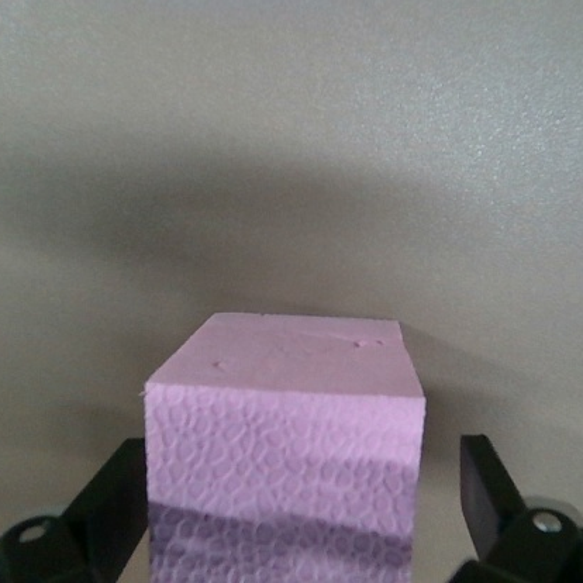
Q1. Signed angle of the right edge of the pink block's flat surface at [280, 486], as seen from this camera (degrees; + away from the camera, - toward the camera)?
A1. -9

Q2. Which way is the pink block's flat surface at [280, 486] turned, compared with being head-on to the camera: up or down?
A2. Down.

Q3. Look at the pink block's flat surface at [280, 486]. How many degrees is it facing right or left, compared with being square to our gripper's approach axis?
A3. Left by 2 deg.

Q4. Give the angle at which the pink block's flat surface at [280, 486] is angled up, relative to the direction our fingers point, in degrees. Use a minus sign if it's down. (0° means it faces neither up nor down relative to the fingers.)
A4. 0

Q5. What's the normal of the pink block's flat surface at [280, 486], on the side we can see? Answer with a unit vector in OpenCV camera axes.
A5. [-0.12, 0.20, -0.97]

